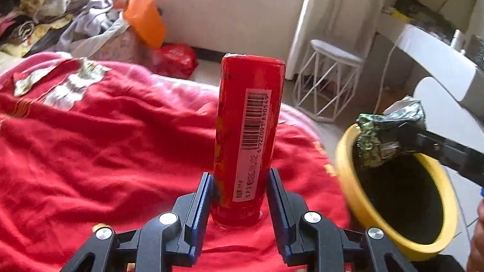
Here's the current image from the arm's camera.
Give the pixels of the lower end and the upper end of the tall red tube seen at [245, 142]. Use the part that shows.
[233, 227] and [257, 55]

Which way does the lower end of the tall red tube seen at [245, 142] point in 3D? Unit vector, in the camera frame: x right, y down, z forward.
x=-0.12, y=0.94, z=0.33

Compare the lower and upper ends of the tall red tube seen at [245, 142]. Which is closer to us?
The upper end

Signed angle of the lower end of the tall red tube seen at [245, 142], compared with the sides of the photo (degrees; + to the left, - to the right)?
8

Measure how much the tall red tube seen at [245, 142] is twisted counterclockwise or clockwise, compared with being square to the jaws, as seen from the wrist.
Clockwise by 6°

